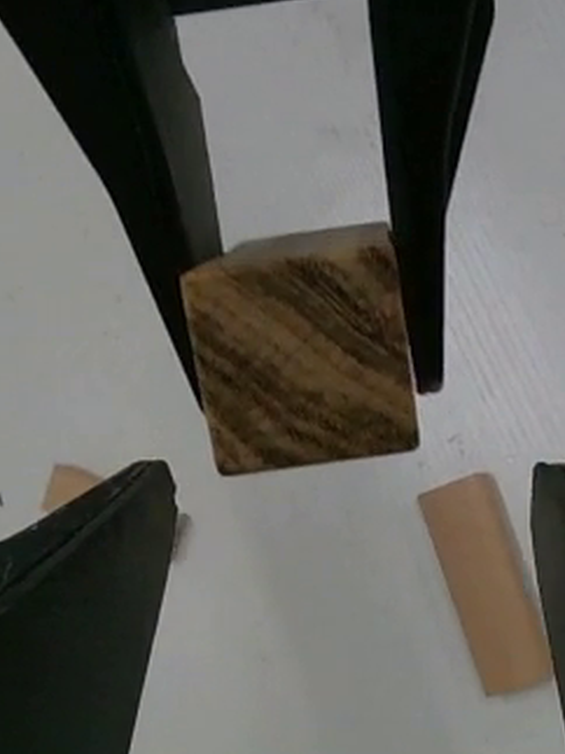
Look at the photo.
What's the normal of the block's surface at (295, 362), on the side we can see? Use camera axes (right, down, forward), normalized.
[-0.10, 0.24, -0.97]
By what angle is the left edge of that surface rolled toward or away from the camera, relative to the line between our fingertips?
0 degrees.
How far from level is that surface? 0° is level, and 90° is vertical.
27 degrees.
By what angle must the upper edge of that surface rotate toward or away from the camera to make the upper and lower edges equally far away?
Turn it 13 degrees away from the camera.
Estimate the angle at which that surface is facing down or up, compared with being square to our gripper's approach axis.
36 degrees up.
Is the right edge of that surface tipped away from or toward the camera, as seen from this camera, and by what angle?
5 degrees toward the camera.
